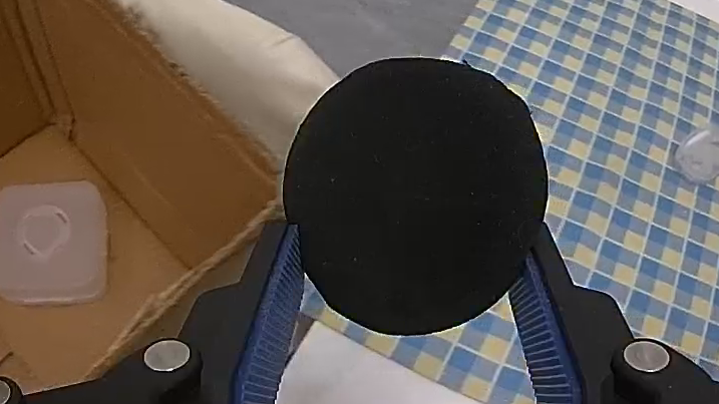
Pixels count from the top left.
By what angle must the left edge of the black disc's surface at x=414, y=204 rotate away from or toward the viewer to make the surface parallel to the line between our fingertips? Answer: Turn it toward the viewer by 8 deg
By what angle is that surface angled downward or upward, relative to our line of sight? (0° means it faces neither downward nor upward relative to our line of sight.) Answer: Down by 8 deg
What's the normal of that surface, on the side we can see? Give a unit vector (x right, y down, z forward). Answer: [-0.20, 0.13, -0.97]
